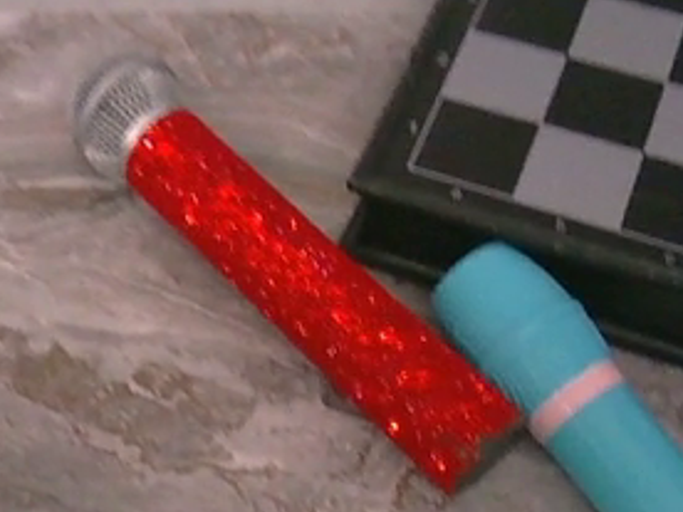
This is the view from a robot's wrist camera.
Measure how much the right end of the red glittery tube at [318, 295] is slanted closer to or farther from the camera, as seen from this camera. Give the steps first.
Ends: right [487, 460]; left [144, 127]
Axis, left to right (right, down, forward): [0.69, 0.64, -0.35]
Result: 21 deg closer

